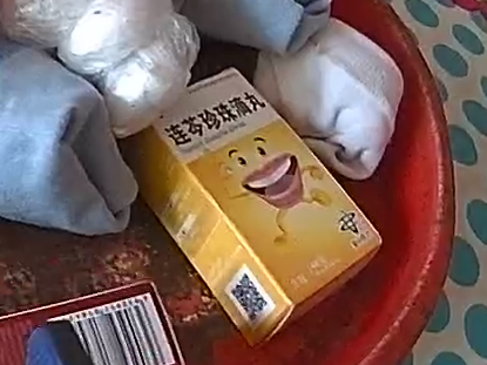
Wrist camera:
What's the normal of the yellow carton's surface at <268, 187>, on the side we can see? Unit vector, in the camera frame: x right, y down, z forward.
x=0.38, y=-0.59, z=-0.72
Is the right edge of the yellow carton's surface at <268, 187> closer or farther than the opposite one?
Farther.
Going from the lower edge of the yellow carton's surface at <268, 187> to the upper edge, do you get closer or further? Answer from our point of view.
Further.
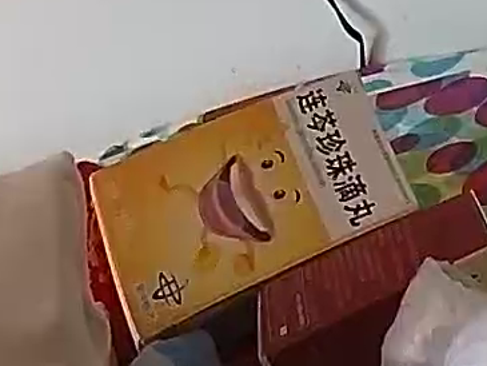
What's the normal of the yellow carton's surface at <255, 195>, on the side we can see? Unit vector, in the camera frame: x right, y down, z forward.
x=-0.12, y=-0.50, z=-0.86
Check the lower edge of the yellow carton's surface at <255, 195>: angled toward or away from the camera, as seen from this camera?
Toward the camera.
